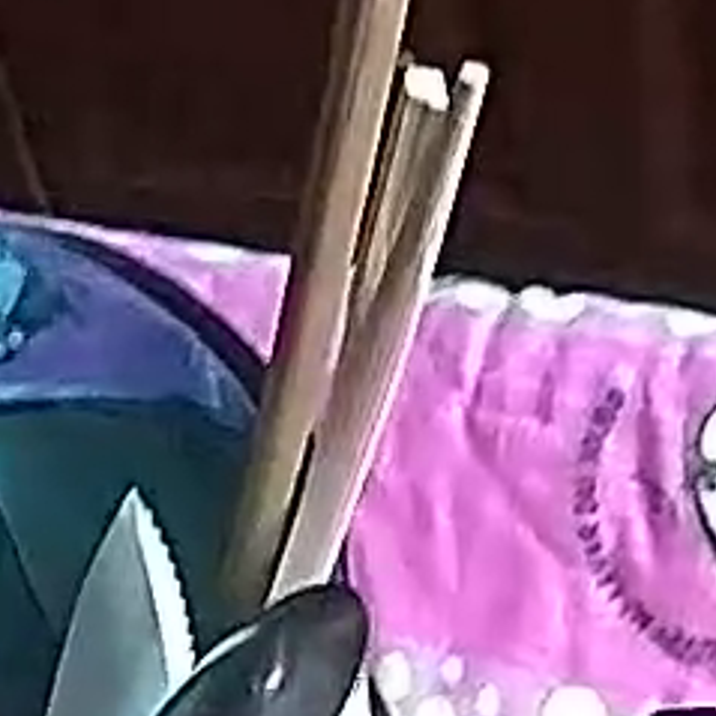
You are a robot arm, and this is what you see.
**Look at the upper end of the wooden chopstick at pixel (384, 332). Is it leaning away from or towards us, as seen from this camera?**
towards

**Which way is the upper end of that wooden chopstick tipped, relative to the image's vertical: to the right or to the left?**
right

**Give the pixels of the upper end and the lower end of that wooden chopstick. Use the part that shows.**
(471, 58) and (292, 604)

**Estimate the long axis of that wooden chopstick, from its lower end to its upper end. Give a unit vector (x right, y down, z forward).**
(0.24, -0.76, -0.61)

